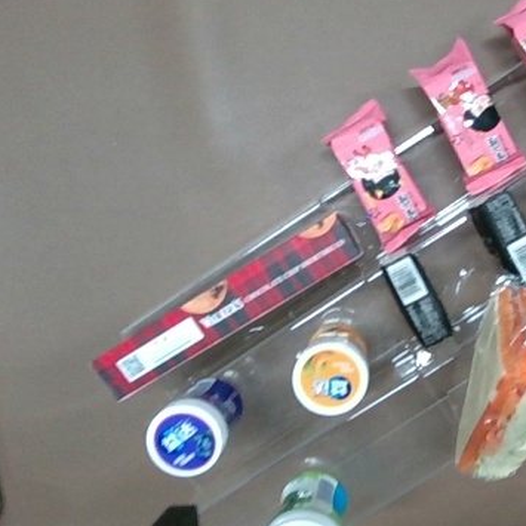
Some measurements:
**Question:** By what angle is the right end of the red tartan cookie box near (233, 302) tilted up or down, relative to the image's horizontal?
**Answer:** 30 degrees up

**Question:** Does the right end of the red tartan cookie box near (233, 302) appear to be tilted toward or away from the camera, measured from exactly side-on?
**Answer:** toward

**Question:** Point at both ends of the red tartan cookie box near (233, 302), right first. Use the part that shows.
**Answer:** (352, 233) and (102, 378)

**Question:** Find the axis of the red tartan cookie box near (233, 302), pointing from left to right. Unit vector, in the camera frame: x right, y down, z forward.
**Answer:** x=0.84, y=-0.50, z=-0.21

